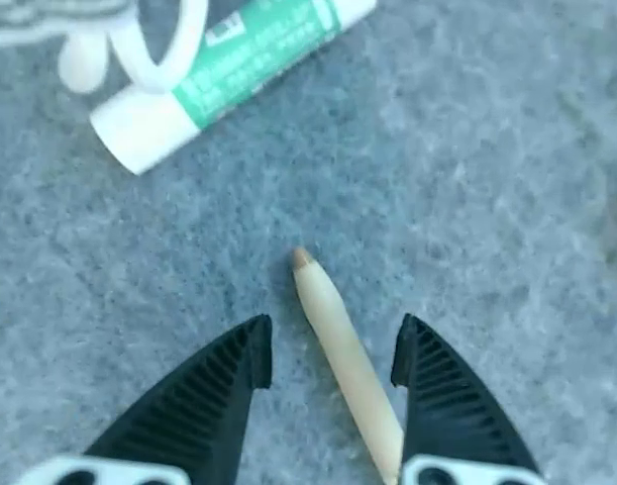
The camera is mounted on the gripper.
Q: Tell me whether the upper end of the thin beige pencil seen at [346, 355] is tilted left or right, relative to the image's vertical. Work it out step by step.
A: Ends: upper [297, 248]; lower [403, 480]
Result: Left.
